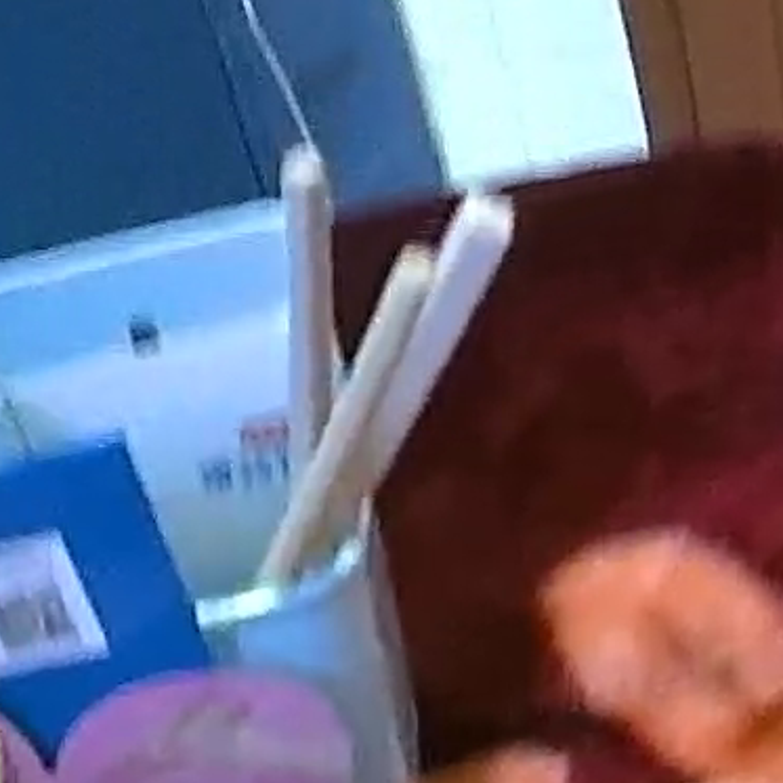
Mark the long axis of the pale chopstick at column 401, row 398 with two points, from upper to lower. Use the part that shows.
column 503, row 199 and column 292, row 596
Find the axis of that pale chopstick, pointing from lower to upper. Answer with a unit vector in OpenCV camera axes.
(0.39, -0.72, -0.58)
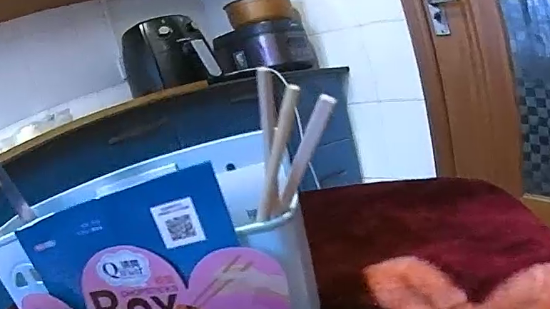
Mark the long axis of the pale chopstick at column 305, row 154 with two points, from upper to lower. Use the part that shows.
column 330, row 96 and column 280, row 213
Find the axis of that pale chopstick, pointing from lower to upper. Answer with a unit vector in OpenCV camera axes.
(0.30, -0.87, -0.40)
